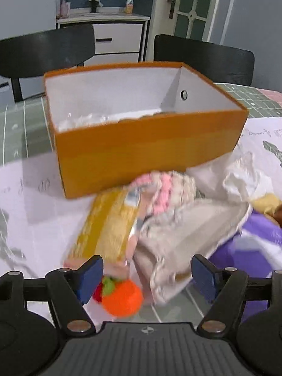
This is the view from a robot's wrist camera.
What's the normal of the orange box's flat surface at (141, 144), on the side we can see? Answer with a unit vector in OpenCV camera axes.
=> [0.40, 0.70, -0.60]
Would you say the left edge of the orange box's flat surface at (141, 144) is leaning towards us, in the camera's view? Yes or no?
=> Yes.
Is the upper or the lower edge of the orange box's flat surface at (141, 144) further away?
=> The lower edge.
